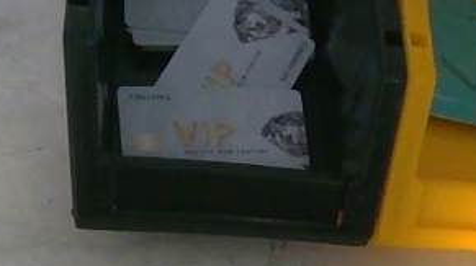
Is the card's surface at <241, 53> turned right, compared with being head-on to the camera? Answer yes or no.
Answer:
yes
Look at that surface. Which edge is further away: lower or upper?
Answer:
upper
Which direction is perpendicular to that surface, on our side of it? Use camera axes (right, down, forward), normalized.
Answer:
[0.10, -0.55, -0.83]
